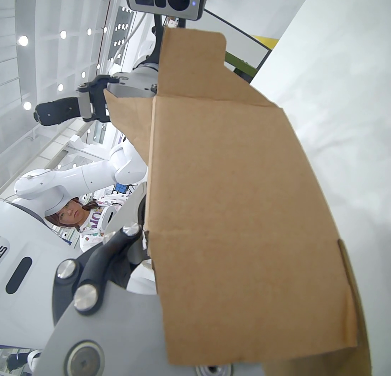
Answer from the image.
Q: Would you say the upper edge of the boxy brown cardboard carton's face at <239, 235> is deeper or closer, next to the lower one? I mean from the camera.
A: deeper
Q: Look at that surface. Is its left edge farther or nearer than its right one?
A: nearer
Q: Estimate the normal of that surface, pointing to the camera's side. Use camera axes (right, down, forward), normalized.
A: (0.25, -0.39, -0.89)
